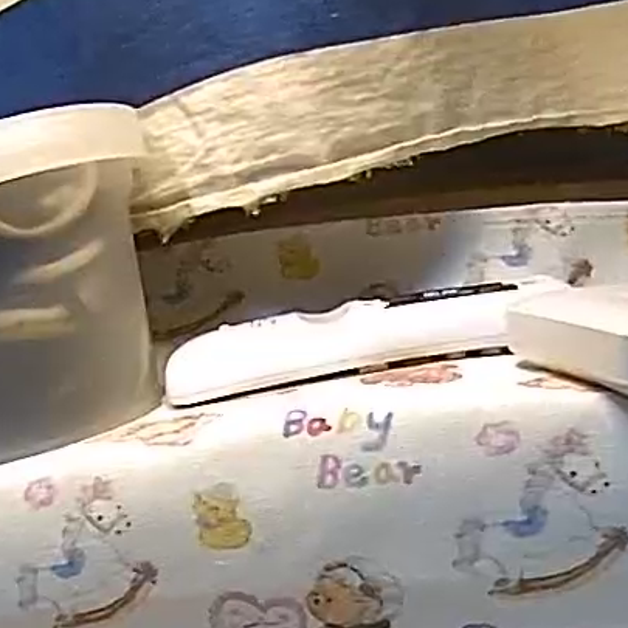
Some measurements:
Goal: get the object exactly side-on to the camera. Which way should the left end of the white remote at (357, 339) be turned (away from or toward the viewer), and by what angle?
0 deg
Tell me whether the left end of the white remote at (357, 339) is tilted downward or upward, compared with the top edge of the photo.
down
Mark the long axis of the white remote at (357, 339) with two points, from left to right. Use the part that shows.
(159, 379) and (557, 314)
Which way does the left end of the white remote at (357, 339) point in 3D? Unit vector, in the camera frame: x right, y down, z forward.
[-0.98, 0.19, 0.04]
